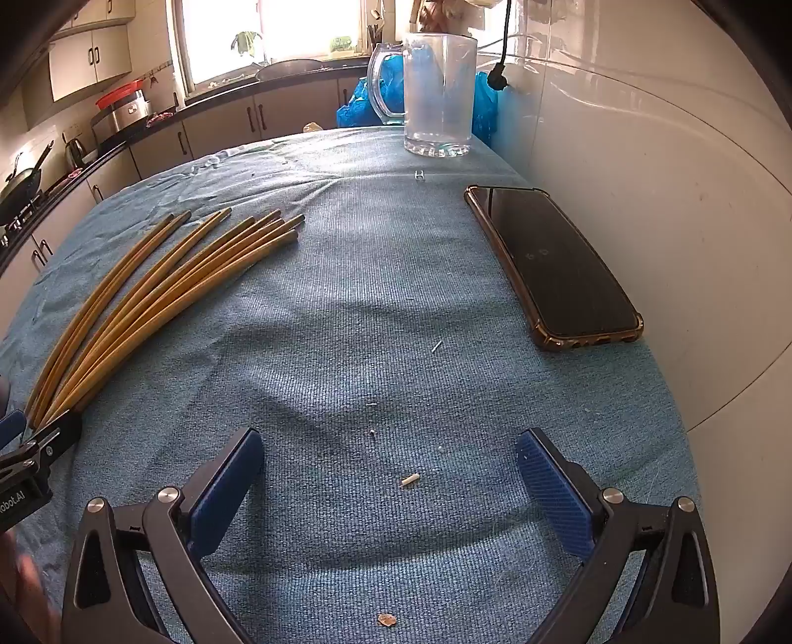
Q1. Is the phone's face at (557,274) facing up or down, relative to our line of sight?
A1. up

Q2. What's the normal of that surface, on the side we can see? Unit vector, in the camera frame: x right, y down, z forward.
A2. (-0.06, -0.63, -0.78)

